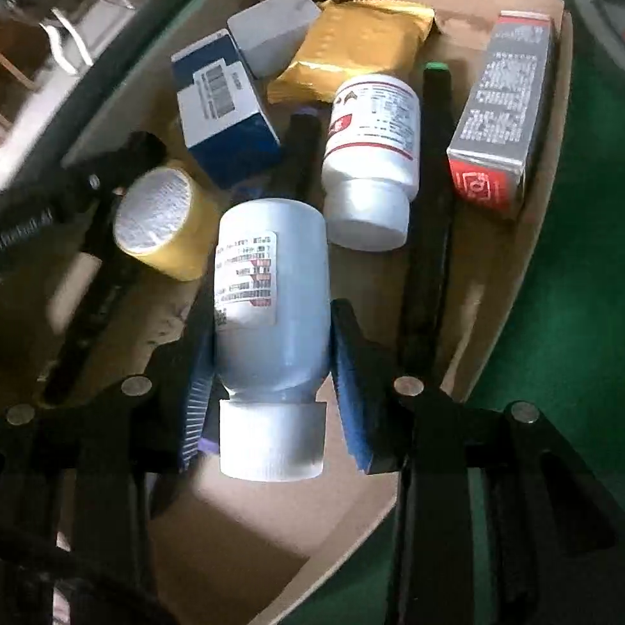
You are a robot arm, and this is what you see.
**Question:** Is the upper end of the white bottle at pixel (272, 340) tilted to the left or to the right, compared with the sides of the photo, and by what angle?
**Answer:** 1° right.

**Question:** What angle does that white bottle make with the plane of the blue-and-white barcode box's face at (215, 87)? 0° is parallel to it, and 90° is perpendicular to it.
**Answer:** 5°.

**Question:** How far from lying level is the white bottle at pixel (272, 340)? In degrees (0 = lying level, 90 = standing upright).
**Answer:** 4°.

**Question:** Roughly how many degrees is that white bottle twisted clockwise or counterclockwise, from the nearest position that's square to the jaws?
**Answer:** 1° CW.

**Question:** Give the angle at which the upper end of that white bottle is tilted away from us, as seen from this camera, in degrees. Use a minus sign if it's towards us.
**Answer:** 5

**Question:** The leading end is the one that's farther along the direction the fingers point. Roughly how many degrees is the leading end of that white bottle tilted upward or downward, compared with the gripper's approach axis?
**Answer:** 52° up.

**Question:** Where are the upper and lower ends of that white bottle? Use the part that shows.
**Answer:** (273, 198) and (270, 481)

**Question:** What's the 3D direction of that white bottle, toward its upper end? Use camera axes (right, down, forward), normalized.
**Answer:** x=-0.02, y=-0.99, z=0.15

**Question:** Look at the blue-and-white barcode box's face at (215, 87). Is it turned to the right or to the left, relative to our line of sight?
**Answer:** Left.

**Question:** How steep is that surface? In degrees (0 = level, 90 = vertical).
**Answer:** 3°.

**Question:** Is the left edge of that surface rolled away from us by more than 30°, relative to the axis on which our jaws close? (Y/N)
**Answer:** N

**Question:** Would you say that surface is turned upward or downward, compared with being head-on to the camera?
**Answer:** Up.

